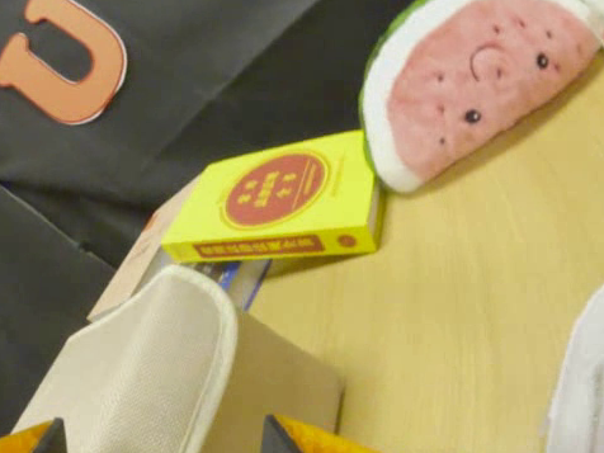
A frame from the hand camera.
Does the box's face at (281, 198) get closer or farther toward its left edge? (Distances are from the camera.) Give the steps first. Normal (right, down, forward): x=-0.38, y=-0.65, z=-0.66
Result: Farther
